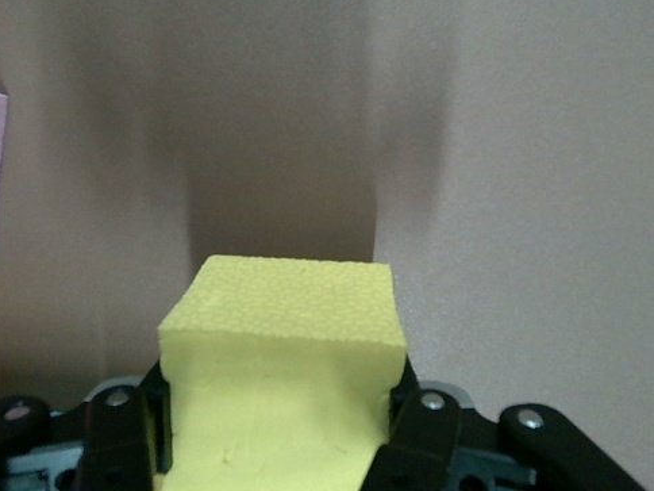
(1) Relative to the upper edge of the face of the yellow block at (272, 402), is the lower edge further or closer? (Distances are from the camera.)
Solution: further
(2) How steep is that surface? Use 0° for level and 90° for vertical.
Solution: 2°
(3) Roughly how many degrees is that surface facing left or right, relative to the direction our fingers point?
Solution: 1° left
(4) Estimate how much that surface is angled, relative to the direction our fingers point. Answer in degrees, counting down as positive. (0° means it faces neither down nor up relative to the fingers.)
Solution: 4
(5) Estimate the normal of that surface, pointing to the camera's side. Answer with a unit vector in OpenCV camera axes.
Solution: [-0.01, 0.29, -0.96]
